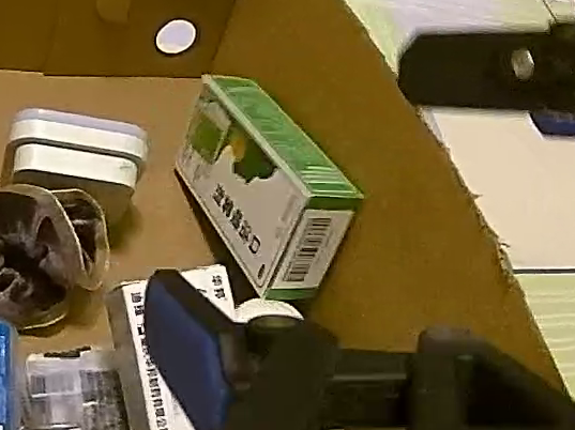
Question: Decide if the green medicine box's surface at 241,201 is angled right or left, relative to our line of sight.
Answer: left

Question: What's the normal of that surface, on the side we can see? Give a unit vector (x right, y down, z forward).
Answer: (-0.80, 0.01, -0.60)

